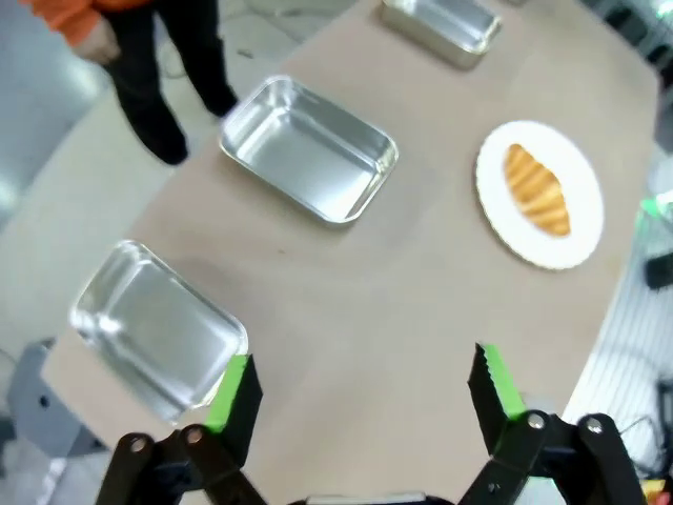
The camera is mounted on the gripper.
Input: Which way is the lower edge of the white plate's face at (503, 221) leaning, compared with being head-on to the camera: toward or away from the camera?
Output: toward
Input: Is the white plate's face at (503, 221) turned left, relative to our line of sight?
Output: no
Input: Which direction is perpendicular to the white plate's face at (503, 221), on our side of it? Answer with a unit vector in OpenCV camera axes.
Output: x=0.10, y=-0.23, z=-0.97
